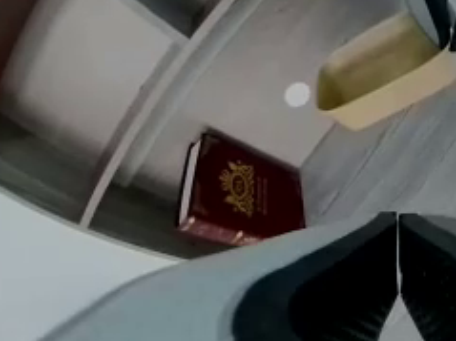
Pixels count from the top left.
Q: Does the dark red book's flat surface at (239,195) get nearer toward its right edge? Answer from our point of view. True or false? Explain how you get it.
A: Normal (right, down, forward): [0.52, -0.45, -0.72]
Result: false
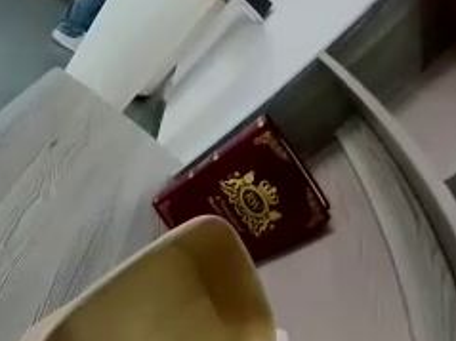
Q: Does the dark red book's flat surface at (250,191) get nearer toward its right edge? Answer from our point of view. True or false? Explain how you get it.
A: Normal (right, down, forward): [-0.20, 0.26, -0.94]
Result: true
